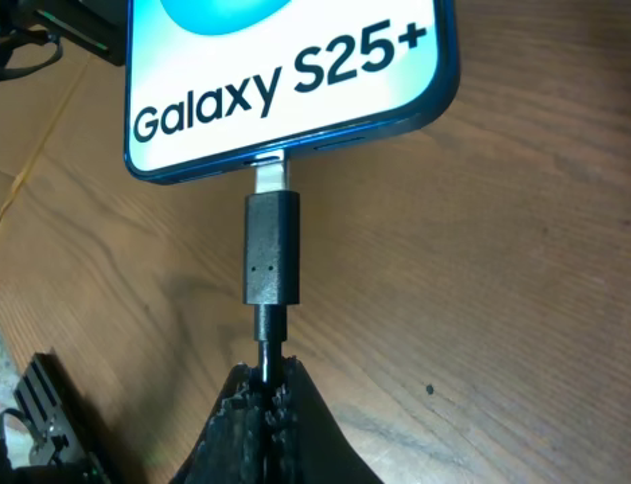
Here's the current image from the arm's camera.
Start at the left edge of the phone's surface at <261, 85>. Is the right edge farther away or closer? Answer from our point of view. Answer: closer
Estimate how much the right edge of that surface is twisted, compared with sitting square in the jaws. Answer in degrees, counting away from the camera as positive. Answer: -30
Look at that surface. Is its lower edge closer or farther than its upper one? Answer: closer
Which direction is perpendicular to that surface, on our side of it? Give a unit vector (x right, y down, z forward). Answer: (-0.39, -0.08, -0.92)
